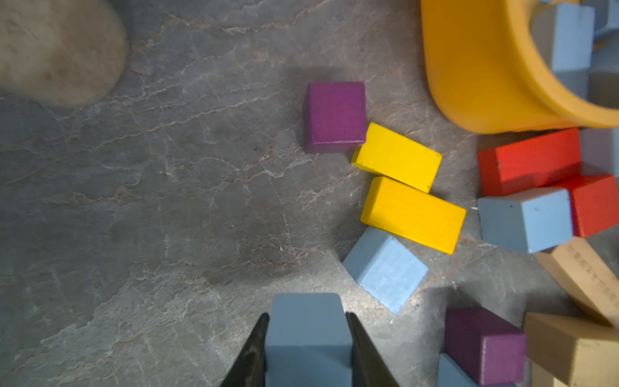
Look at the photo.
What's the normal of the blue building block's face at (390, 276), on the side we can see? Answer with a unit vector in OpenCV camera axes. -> (0.12, 0.04, -0.99)
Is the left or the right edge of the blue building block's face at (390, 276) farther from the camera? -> The right edge
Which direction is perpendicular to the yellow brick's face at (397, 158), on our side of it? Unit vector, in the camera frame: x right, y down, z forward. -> (0.12, 0.06, -0.99)
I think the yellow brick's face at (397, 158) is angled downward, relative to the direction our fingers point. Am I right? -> No
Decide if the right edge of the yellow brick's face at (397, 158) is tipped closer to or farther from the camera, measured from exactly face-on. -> Farther from the camera
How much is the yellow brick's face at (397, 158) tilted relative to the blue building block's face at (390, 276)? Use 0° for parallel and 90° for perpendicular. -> 1 degree
